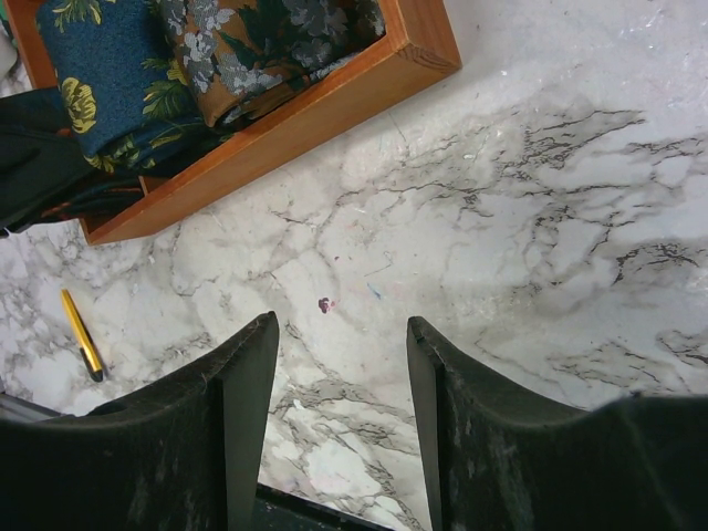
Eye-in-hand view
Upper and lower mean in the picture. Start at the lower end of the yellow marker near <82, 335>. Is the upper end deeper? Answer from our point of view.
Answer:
Yes
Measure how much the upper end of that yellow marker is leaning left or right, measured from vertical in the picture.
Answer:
Left by 23°
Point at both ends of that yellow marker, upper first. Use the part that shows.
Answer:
<62, 289> and <101, 381>
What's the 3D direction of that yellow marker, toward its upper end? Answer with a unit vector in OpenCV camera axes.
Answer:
x=-0.50, y=-0.84, z=0.21
